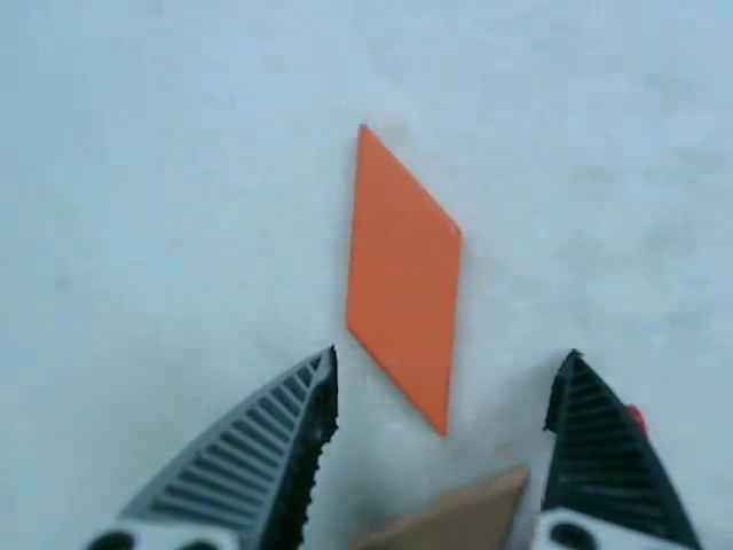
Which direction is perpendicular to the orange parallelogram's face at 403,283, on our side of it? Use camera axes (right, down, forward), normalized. [-0.20, 0.00, -0.98]
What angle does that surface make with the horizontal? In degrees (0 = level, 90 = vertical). 0°
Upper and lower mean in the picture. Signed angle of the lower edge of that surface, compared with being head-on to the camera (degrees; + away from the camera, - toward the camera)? 1
